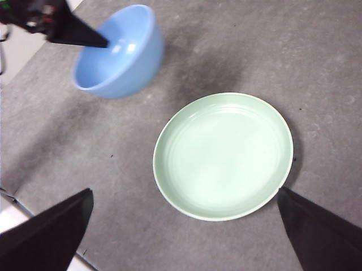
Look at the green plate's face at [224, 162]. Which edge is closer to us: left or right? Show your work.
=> Normal (right, down, forward): [-0.33, -0.47, -0.82]
Result: Right
